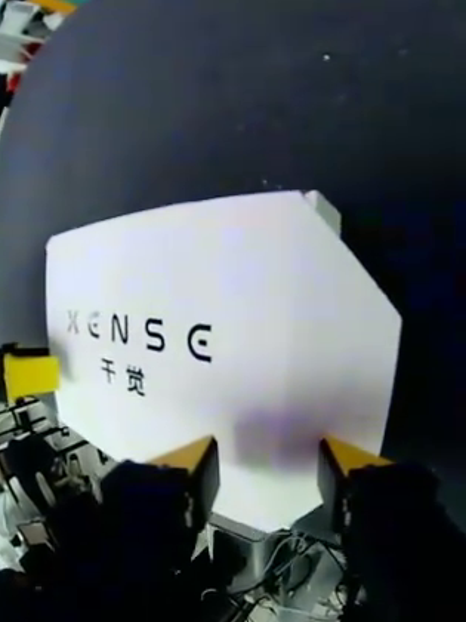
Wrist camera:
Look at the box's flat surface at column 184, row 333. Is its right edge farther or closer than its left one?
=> closer
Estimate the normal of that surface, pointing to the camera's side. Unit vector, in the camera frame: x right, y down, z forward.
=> x=-0.52, y=0.04, z=-0.85
